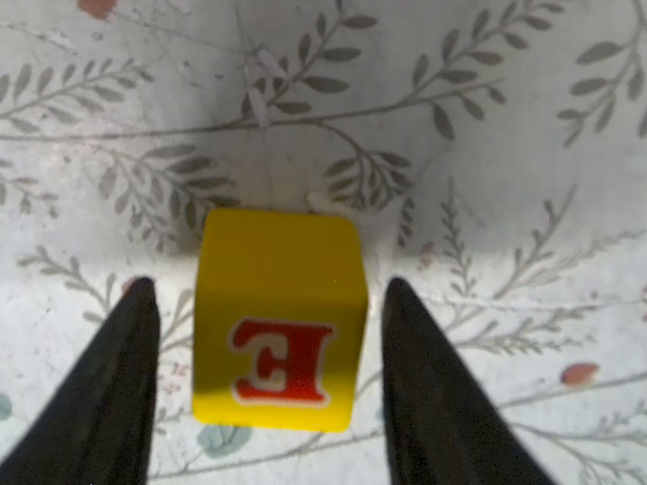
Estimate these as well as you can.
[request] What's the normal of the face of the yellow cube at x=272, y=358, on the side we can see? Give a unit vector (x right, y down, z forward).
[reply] x=0.08, y=0.65, z=-0.76
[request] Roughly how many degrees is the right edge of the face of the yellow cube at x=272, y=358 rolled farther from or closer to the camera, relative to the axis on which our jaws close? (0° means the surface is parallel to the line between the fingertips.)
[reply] 1° closer to the camera
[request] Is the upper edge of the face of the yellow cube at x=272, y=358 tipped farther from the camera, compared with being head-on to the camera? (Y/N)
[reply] N
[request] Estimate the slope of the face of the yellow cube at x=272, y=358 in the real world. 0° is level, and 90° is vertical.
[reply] 1°
